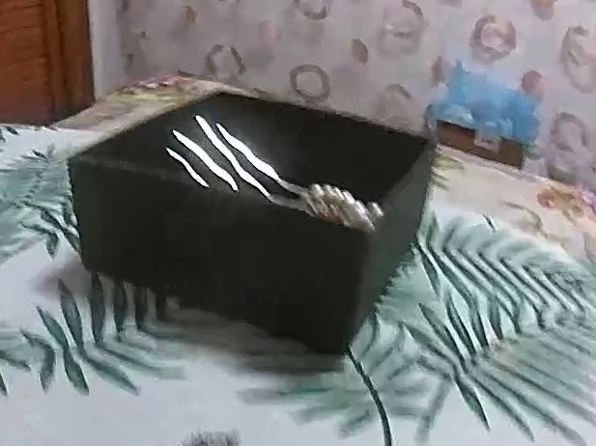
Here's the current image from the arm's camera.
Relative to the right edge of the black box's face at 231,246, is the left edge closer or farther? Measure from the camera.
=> Farther.
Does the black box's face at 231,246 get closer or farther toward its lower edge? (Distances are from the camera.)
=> Farther.
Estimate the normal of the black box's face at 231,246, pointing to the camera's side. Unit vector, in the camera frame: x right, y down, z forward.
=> [-0.39, 0.39, -0.83]
